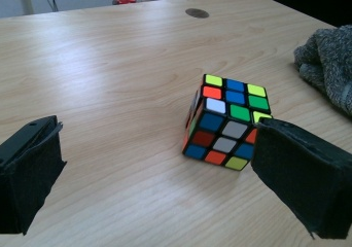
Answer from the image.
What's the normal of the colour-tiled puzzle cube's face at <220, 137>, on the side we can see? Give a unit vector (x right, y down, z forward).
x=-0.11, y=0.66, z=-0.75
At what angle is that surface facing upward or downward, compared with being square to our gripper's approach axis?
24 degrees down
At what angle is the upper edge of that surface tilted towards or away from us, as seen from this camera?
44 degrees towards
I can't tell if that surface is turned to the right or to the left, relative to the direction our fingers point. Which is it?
Left
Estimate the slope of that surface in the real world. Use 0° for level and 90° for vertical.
86 degrees
